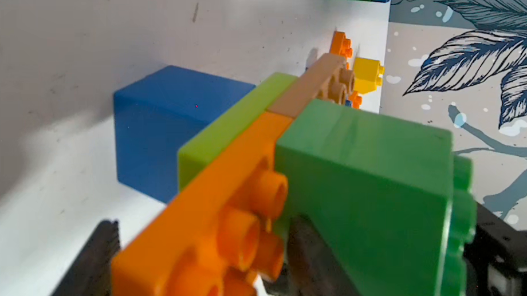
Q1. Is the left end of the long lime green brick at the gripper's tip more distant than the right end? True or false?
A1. false

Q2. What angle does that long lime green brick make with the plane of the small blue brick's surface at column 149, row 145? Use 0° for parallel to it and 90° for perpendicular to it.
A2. 75°

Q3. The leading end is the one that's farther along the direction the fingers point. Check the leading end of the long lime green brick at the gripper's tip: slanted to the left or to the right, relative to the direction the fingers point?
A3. to the right

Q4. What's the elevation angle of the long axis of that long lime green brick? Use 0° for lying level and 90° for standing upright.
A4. 4°

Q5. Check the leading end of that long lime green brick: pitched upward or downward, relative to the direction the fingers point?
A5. downward

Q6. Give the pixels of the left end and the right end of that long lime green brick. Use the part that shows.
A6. column 170, row 178 and column 291, row 72

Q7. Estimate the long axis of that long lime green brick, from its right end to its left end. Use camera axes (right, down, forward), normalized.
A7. x=-0.48, y=0.47, z=-0.74

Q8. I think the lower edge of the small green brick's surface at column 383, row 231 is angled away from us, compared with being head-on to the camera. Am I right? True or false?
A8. true

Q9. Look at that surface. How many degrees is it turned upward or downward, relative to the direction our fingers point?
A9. 16° upward

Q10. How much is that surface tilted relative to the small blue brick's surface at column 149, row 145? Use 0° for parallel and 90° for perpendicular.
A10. 6°

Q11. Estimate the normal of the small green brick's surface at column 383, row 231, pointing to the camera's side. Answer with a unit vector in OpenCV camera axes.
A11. x=-0.32, y=0.43, z=-0.84

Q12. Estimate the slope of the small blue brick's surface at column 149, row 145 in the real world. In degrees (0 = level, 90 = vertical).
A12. 79°

